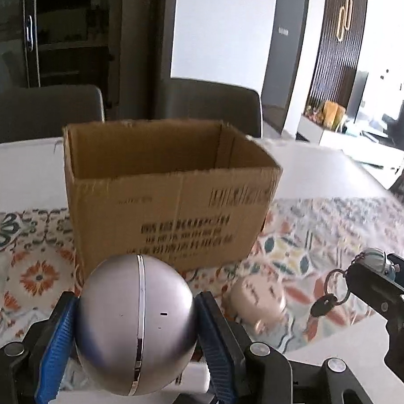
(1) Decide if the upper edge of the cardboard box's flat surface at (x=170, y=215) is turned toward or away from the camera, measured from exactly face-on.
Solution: toward
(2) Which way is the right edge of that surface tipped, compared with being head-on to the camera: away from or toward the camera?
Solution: away
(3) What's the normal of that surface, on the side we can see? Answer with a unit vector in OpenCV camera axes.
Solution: x=0.40, y=0.60, z=-0.70
